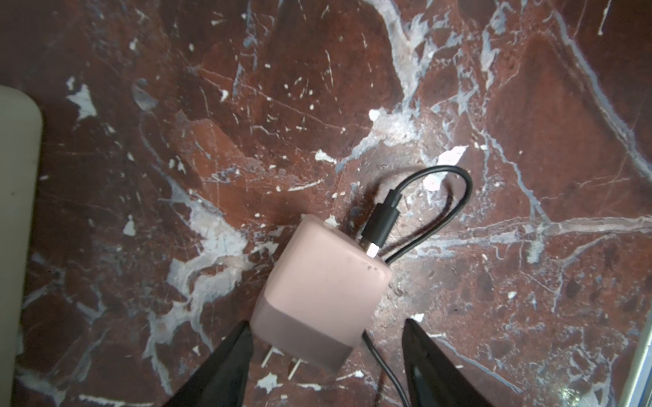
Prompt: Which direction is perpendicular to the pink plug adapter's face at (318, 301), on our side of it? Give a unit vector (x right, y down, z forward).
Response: [0.13, 0.10, -0.99]

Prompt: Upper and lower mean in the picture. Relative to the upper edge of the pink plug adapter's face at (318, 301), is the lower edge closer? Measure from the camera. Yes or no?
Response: No

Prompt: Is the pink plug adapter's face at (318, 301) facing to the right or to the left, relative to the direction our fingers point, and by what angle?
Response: 7 deg right

